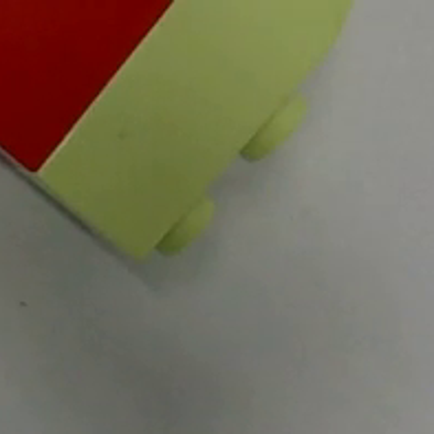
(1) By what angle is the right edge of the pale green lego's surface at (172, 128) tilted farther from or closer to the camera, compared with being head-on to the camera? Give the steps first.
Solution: Normal (right, down, forward): [0.30, 0.12, -0.95]
Result: 15° farther
